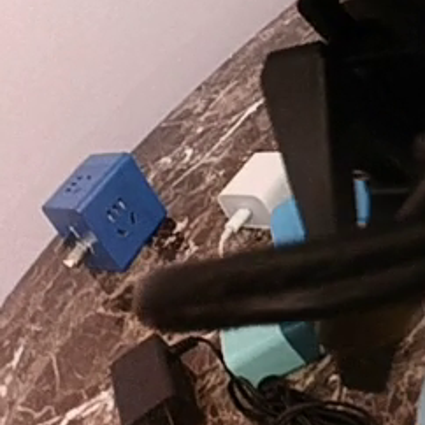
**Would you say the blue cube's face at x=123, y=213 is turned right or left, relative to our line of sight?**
Right.

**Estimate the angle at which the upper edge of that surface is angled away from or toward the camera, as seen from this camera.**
3 degrees toward the camera.

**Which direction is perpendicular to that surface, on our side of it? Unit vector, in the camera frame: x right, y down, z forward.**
(0.66, 0.04, -0.75)

